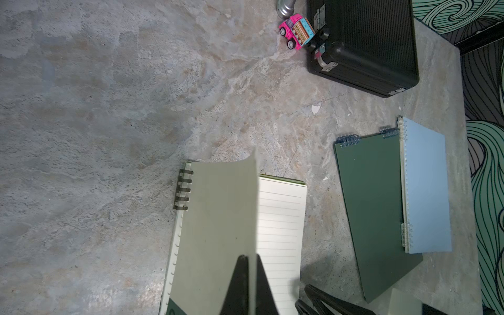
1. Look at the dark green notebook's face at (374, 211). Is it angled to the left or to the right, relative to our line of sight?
To the right
